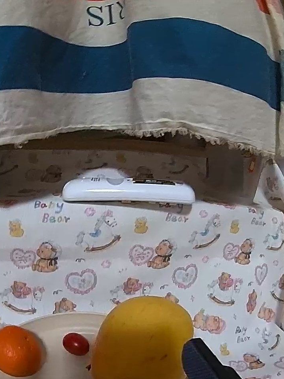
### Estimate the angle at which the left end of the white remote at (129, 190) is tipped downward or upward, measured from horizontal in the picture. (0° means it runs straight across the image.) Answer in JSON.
{"direction": "up", "degrees": 2}

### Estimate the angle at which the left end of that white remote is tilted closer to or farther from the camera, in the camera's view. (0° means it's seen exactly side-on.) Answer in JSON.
{"direction": "closer", "degrees": 4}

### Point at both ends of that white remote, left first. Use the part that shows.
(62, 189) and (195, 194)

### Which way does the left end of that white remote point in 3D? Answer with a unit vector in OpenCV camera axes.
[-0.99, -0.03, -0.11]

